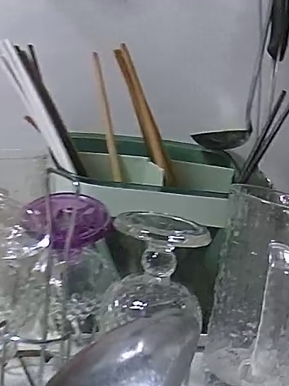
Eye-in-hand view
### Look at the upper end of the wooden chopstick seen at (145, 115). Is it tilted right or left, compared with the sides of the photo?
left

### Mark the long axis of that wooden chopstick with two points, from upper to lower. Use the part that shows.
(116, 45) and (169, 186)

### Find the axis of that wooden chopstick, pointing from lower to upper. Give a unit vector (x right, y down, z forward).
(-0.27, -0.94, -0.18)

